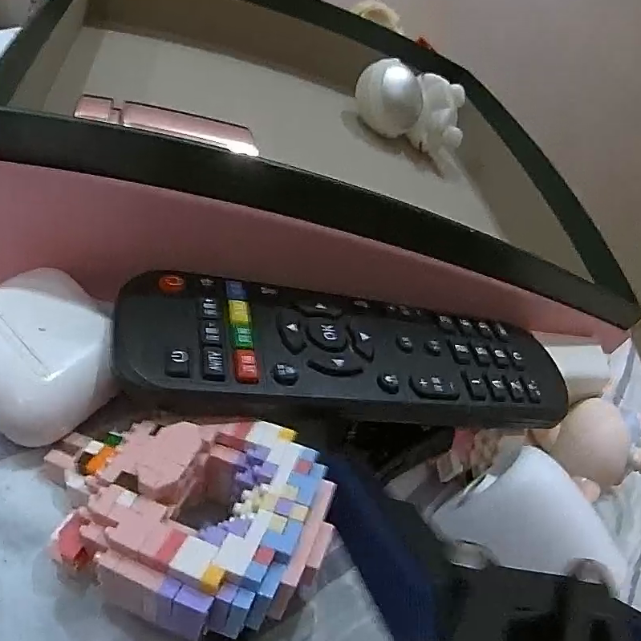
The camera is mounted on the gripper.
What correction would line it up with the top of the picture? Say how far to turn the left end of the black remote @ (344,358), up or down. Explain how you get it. Ends: left (113,325); right (570,388)
Result: turn it 8 degrees down
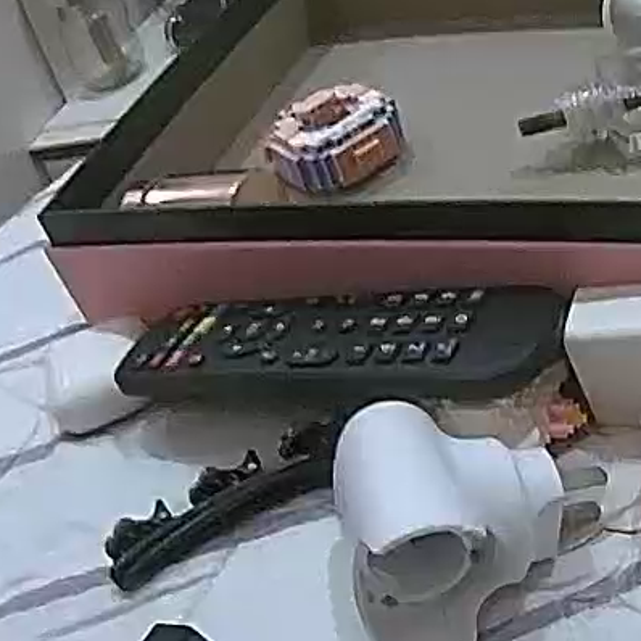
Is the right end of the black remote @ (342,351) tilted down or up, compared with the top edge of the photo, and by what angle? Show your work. Ends: right (572,341); left (113,363)
Result: 3 degrees up
